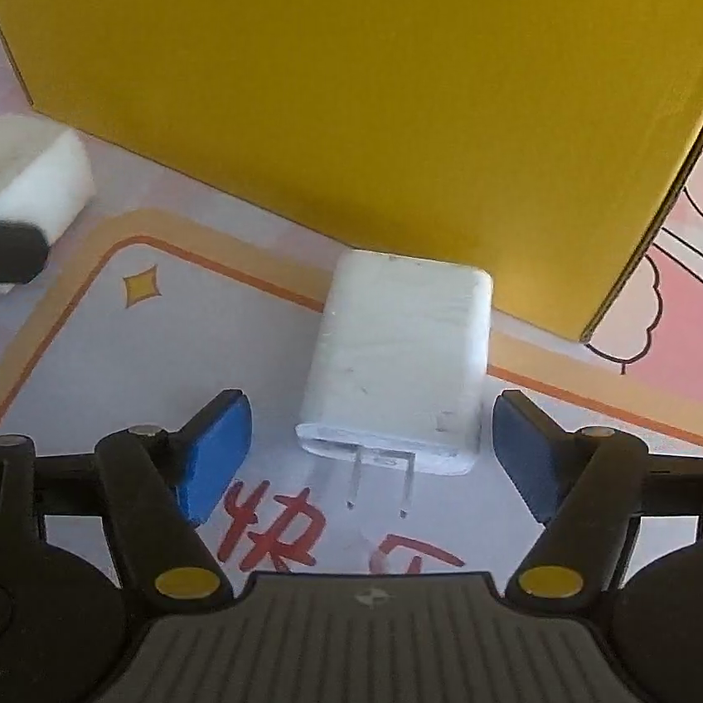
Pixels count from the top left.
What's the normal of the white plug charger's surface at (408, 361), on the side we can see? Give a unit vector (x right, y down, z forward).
[-0.02, -0.42, -0.91]
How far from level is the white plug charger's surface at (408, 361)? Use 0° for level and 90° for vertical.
1 degree
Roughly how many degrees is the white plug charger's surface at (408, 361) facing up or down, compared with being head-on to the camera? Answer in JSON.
{"direction": "up", "degrees": 24}
